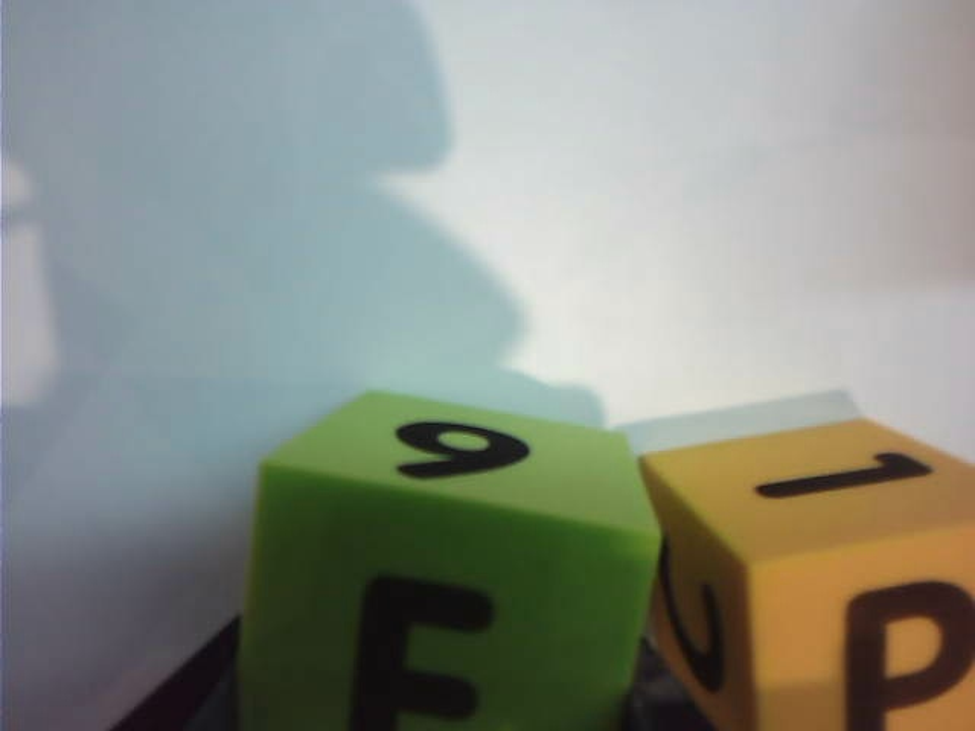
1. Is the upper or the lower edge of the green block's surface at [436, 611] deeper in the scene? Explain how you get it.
Normal (right, down, forward): [-0.11, 0.07, -0.99]
Result: the lower edge
